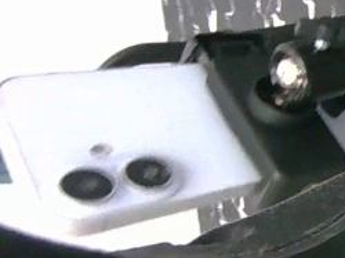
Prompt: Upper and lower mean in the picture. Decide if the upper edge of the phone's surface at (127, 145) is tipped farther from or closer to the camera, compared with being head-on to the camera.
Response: Farther

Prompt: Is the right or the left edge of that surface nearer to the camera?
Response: Left

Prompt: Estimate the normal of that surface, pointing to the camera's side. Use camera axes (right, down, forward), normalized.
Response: x=0.22, y=-0.66, z=-0.72

